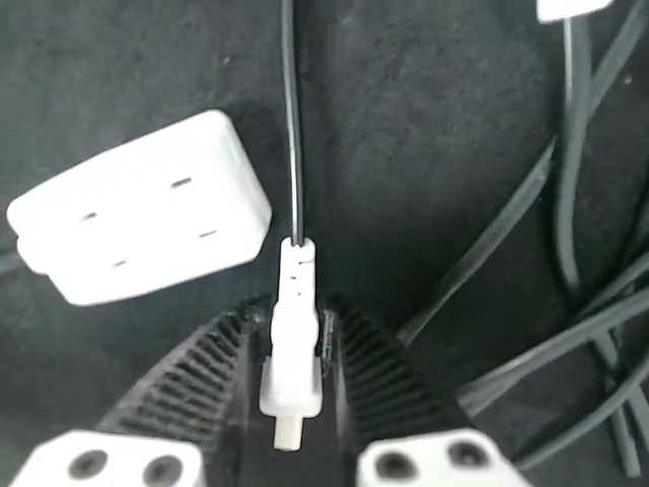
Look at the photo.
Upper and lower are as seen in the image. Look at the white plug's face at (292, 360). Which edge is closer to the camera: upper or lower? upper
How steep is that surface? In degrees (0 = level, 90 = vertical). 22 degrees
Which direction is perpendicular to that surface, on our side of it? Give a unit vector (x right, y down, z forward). (0.01, 0.12, -0.99)
